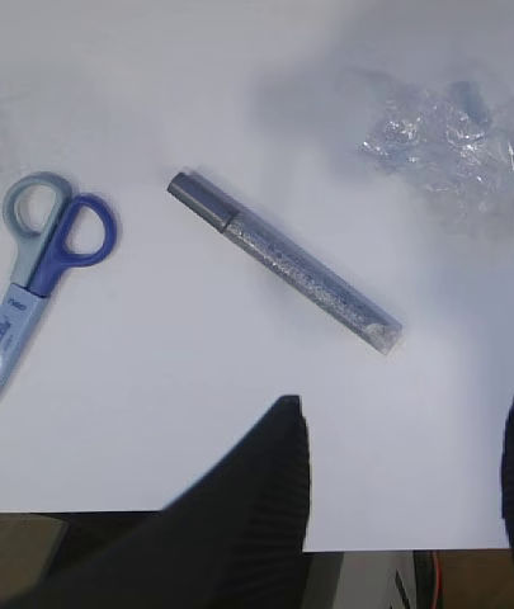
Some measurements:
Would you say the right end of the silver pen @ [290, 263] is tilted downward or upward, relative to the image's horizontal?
Down.
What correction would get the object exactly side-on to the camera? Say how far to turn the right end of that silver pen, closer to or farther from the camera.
Turn it farther from the camera by 4 degrees.
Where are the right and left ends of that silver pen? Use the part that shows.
[397, 341] and [174, 177]
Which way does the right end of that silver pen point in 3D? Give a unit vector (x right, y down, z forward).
(0.80, 0.60, -0.07)
